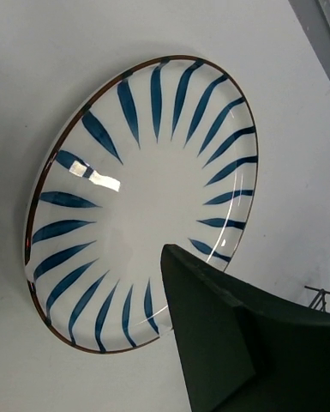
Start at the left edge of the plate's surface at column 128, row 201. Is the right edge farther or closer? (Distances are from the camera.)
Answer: farther
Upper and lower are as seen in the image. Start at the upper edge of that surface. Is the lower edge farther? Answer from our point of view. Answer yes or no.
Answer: yes
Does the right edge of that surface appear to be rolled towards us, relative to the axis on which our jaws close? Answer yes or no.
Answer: no
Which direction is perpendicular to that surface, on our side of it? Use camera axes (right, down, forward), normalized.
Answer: [0.71, 0.32, -0.63]
